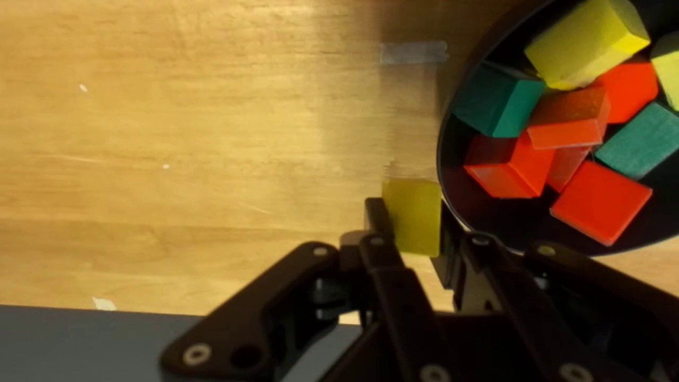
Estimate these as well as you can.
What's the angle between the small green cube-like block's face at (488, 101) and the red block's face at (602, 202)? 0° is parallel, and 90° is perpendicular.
23 deg
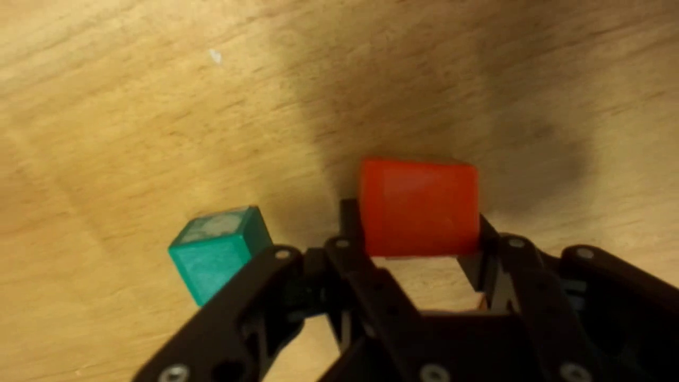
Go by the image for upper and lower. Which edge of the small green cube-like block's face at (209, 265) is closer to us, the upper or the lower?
upper
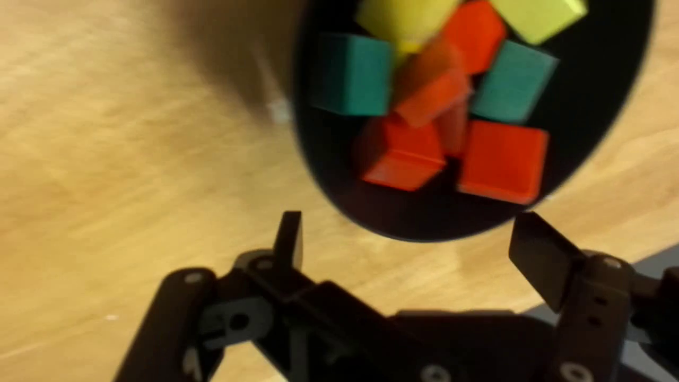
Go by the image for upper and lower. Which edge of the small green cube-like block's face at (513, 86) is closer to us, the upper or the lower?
upper
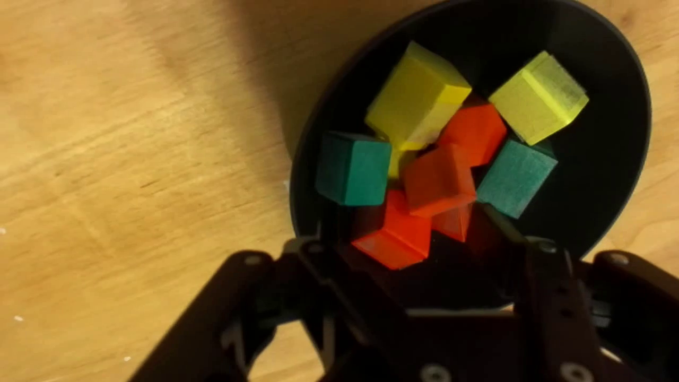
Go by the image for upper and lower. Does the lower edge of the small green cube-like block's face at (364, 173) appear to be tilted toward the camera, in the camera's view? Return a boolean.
false
